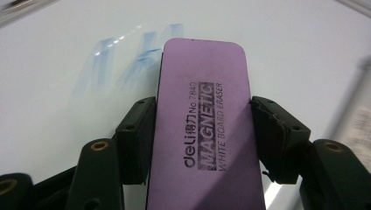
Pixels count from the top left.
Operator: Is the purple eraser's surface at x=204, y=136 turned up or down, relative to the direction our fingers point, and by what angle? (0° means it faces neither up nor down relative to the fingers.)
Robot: up by 42°
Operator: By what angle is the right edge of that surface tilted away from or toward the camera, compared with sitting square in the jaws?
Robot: away by 4°
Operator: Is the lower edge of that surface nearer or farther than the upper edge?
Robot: nearer
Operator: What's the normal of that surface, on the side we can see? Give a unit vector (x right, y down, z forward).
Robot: x=0.06, y=-0.41, z=-0.91
